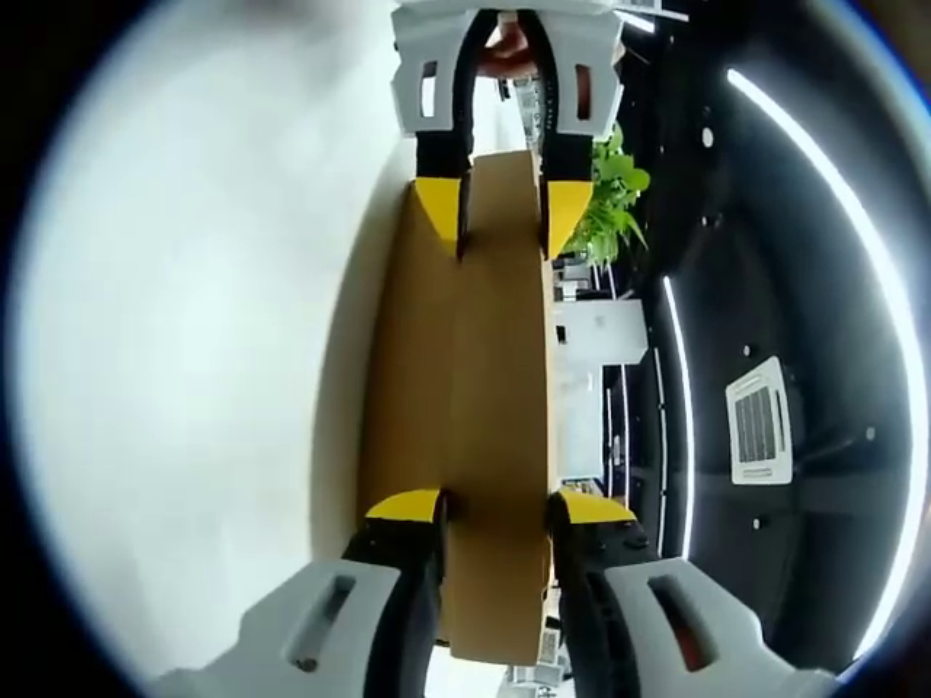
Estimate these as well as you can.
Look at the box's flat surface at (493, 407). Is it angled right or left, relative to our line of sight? Left
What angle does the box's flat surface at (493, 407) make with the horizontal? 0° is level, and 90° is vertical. 88 degrees
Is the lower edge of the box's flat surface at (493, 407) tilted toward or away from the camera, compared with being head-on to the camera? Toward the camera
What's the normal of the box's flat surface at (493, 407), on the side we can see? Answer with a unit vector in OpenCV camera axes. x=-0.28, y=-0.40, z=-0.87
